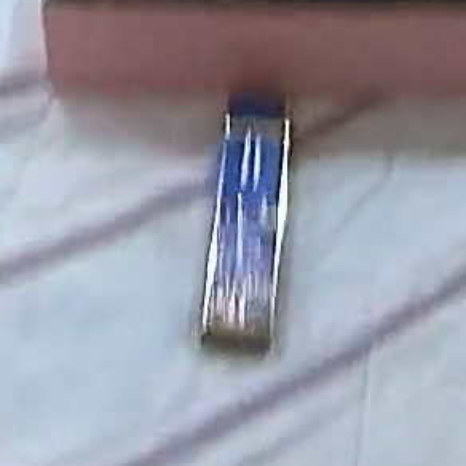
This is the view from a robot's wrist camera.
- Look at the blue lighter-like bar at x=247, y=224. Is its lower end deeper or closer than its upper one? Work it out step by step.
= Ends: lower x=233, y=354; upper x=260, y=93
Axis, upper to lower (right, down, forward): (-0.09, 0.92, -0.39)
Result: closer
